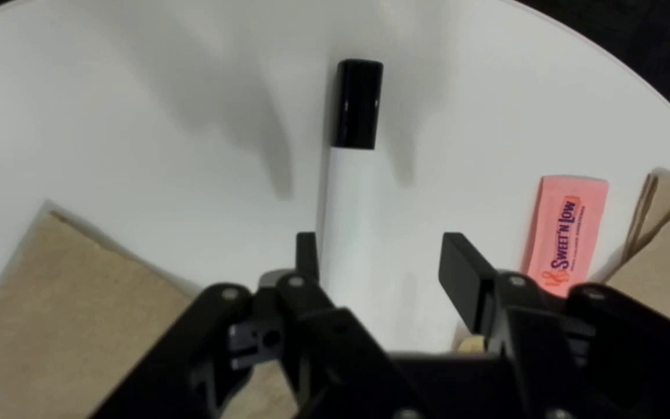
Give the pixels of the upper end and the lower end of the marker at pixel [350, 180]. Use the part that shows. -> [362, 59] and [339, 296]
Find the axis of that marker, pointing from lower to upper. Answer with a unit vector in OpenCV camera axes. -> (0.09, -0.96, -0.25)
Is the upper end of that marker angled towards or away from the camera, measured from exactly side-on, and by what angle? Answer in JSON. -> {"direction": "towards", "degrees": 11}
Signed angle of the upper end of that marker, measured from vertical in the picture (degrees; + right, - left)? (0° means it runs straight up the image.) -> 6
